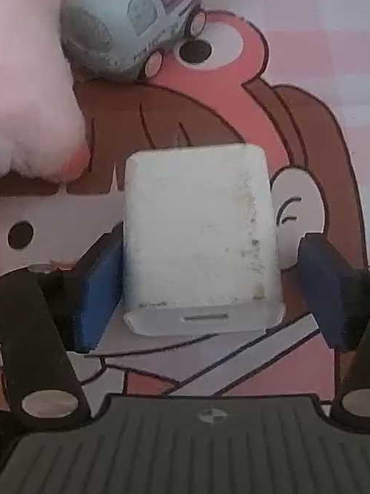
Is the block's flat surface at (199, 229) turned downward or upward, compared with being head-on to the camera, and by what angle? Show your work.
Normal (right, down, forward): (-0.10, -0.40, -0.91)
Result: Upward by 25 degrees.
